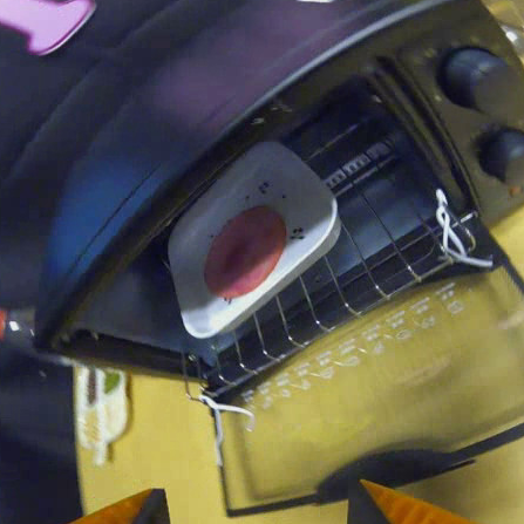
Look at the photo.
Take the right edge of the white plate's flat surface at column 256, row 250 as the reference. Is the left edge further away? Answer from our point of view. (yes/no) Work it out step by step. Normal (right, down, forward): x=-0.64, y=-0.34, z=-0.68
Result: yes
